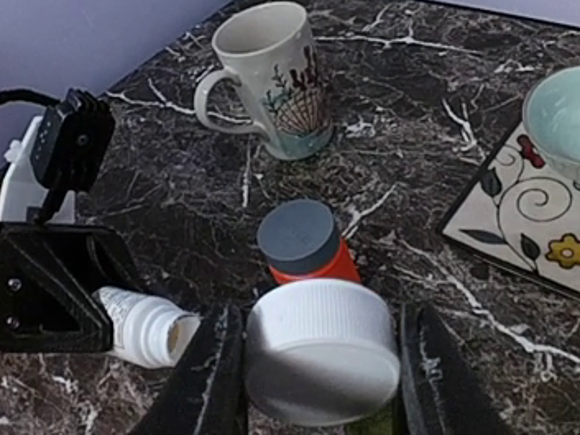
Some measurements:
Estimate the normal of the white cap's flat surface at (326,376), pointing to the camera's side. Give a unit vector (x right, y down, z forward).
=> [-0.01, 0.52, -0.86]
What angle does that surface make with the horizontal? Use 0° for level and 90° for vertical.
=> 73 degrees
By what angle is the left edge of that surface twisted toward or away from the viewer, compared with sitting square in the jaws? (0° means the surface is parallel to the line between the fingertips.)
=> 3 degrees toward
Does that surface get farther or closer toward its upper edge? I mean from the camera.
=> closer
